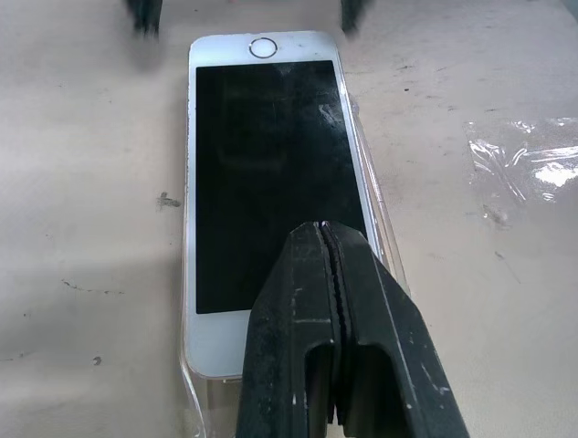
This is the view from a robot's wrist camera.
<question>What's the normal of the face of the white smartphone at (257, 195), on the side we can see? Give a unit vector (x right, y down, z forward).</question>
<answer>x=0.09, y=-0.42, z=-0.90</answer>
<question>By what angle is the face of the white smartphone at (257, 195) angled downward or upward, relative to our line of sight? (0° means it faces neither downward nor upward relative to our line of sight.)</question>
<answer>29 degrees upward</answer>
